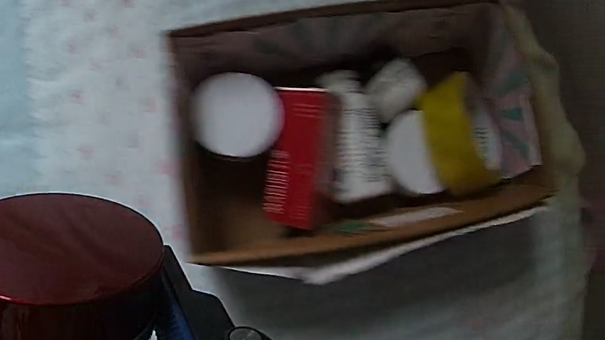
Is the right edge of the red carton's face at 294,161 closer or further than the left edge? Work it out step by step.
Normal (right, down, forward): x=-0.46, y=0.00, z=-0.89
Result: Closer.
